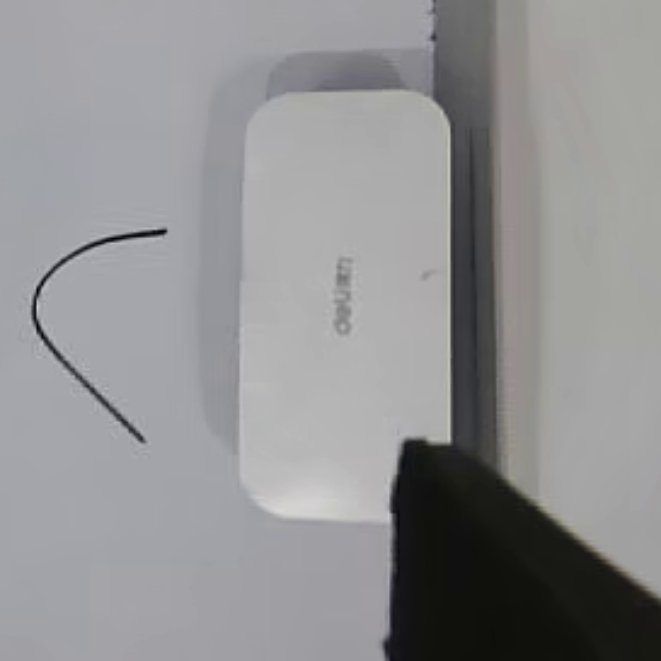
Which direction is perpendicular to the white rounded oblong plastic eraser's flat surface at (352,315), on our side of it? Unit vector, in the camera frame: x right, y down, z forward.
[-0.08, -0.05, -1.00]
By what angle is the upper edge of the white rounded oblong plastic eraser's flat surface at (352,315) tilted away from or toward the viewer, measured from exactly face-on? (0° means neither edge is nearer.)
Away by 4°
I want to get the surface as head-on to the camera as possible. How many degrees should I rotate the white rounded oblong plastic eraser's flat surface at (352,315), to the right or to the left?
Turn it right by 4°
